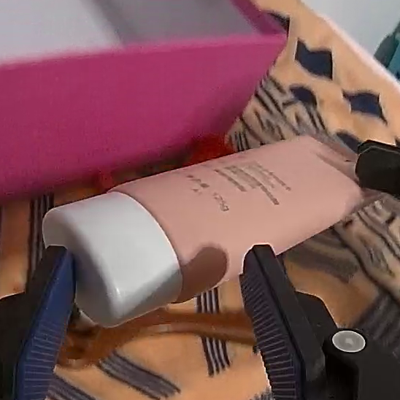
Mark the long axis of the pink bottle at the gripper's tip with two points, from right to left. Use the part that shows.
(x=353, y=159) and (x=58, y=280)

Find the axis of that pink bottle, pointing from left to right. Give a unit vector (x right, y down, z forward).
x=0.71, y=-0.25, z=0.66

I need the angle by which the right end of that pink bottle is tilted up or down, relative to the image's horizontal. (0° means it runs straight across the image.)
Up by 22 degrees.

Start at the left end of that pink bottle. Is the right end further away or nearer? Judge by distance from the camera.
Further away.

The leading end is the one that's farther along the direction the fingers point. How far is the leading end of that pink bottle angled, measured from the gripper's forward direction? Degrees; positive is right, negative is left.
51

